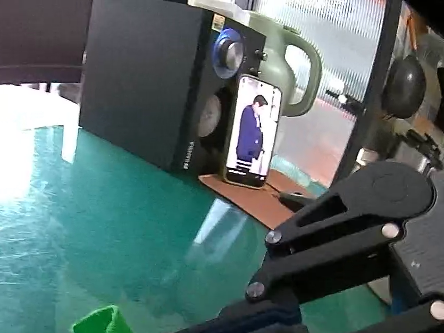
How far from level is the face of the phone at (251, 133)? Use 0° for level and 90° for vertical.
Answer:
82 degrees
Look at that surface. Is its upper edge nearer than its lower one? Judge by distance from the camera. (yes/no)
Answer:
yes
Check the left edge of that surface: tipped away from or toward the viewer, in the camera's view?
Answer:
toward
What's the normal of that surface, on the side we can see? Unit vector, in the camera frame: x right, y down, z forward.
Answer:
[0.52, 0.29, -0.80]
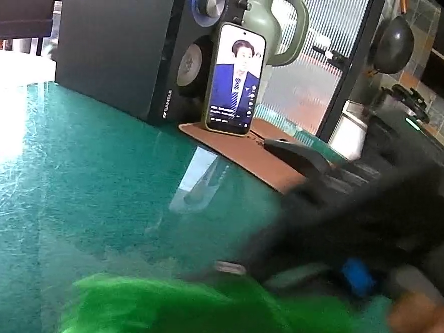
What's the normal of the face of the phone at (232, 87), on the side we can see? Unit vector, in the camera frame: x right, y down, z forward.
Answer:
[0.54, 0.38, -0.75]
